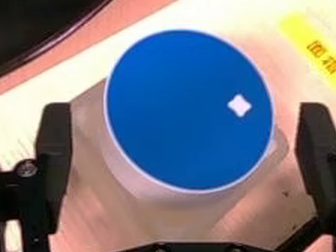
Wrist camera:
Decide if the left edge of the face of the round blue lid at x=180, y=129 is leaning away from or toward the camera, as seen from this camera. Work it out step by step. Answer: Normal (right, down, forward): x=-0.24, y=0.62, z=-0.75
Result: away
